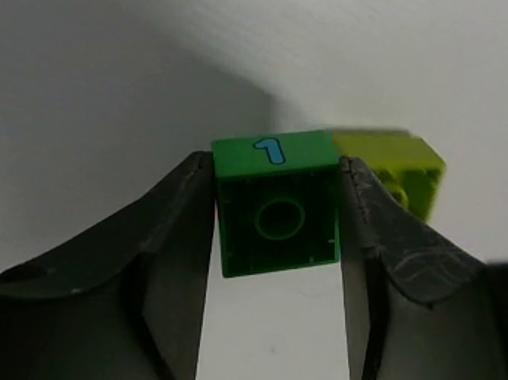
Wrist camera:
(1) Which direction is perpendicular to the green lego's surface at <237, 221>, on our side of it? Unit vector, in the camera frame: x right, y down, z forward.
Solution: [0.15, 0.52, -0.84]
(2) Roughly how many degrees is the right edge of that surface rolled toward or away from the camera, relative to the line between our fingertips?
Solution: away from the camera by 13°
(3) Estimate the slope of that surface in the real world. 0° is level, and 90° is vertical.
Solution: 4°
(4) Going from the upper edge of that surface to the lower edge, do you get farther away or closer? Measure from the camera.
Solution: farther away
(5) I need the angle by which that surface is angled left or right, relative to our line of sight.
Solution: right by 9°
